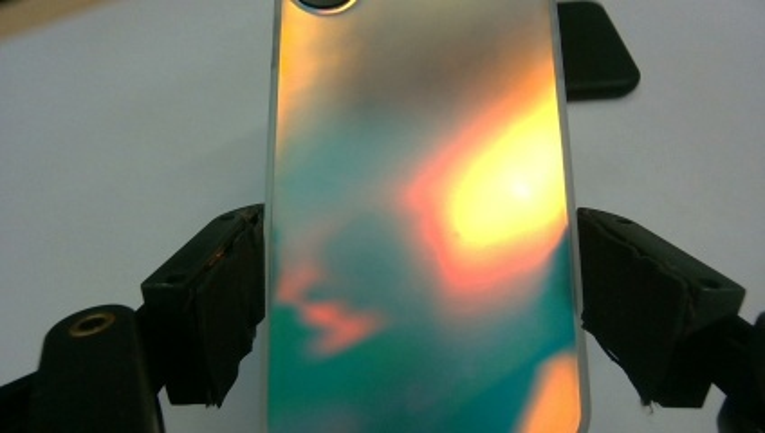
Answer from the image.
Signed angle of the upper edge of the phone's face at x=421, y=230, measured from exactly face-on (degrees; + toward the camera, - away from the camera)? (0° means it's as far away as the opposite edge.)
-6
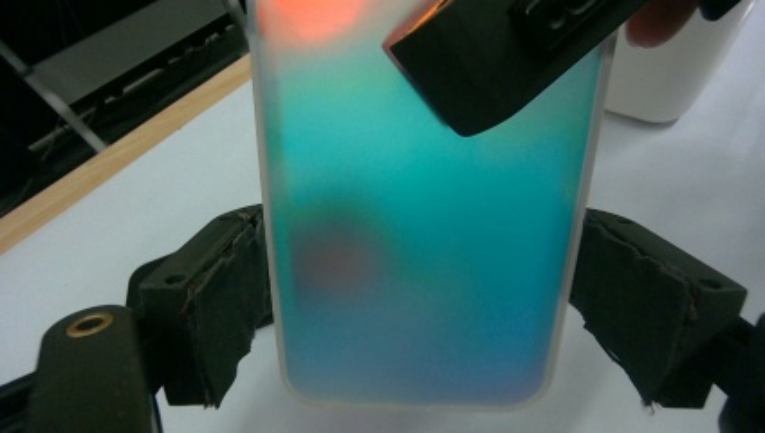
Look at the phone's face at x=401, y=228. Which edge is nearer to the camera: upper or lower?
Upper.
